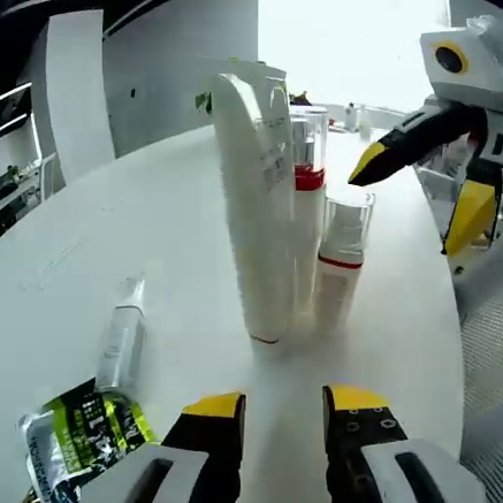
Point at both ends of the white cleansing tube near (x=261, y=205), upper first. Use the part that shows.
(x=251, y=70) and (x=273, y=343)
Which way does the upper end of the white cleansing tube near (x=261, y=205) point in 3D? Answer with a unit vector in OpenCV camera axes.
[-0.10, -0.82, -0.57]
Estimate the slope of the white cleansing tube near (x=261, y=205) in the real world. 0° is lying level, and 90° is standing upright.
87 deg
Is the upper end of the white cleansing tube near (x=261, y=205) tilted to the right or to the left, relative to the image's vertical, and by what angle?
5 deg to the left
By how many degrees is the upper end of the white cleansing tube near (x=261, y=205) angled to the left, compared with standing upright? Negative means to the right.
2
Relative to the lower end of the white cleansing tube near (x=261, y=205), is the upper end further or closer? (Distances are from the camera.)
closer
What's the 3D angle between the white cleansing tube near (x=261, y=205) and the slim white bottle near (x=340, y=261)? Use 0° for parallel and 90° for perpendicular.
2 deg
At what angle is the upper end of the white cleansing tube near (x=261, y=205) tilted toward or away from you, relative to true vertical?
2 deg away from me
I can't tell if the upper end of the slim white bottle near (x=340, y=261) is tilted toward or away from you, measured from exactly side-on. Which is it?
toward me
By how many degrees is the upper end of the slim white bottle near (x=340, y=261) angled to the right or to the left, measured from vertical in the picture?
10 deg to the right
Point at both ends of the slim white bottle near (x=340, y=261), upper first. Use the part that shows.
(x=351, y=188) and (x=326, y=333)
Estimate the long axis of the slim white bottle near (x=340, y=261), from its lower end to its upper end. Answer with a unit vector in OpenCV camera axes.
[-0.08, -0.83, -0.55]
